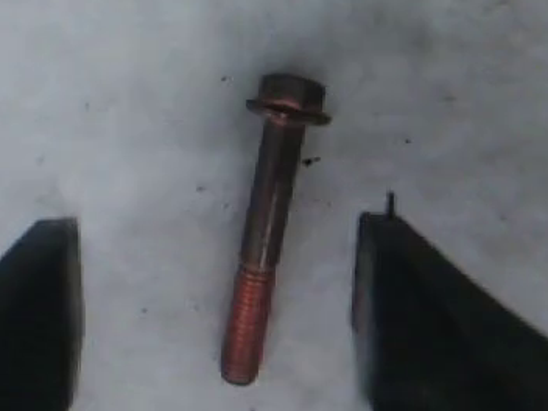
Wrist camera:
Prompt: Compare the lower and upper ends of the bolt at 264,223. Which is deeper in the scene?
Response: lower

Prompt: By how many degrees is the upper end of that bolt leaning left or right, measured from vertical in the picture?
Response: right by 11 degrees

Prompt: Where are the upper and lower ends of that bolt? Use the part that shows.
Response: 293,75 and 233,384

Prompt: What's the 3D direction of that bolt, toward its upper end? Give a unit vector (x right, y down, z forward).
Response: [0.20, -0.95, -0.25]

